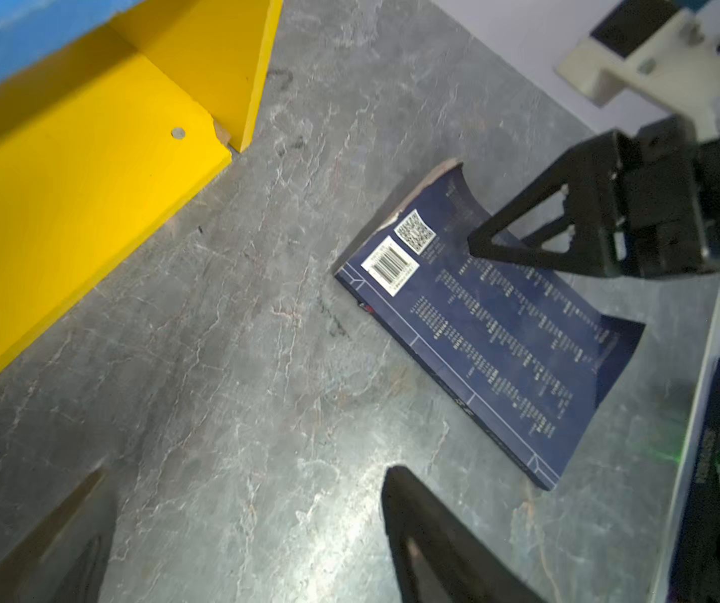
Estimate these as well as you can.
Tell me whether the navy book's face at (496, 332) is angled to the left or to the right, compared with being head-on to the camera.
To the right
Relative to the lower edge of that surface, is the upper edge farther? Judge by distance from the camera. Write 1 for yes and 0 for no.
1
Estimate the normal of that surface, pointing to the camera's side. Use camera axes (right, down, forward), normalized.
(0.44, -0.28, -0.85)
